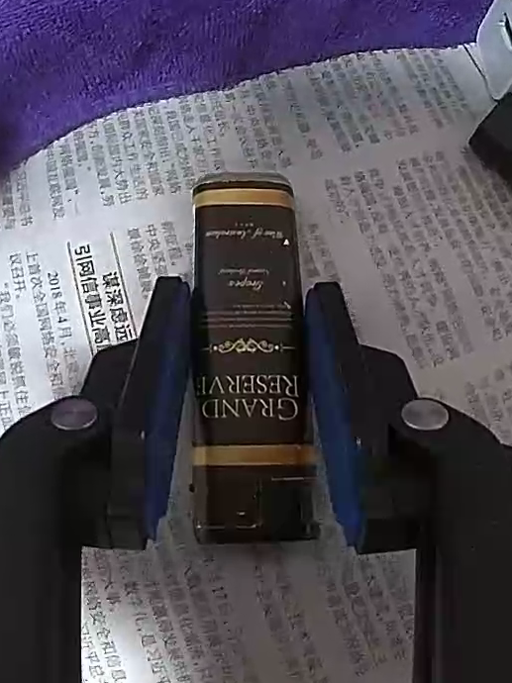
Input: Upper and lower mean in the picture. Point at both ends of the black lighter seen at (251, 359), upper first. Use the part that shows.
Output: (246, 175) and (255, 542)
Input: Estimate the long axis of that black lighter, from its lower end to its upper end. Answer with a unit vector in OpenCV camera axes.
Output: x=-0.03, y=-0.97, z=0.24
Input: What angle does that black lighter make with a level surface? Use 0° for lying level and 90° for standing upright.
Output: 1 degree
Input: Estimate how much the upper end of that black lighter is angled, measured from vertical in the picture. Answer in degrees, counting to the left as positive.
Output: 1
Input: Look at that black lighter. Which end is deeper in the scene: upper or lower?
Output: the upper end
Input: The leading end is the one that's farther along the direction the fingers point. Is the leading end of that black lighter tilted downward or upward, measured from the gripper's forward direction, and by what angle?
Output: 42 degrees upward
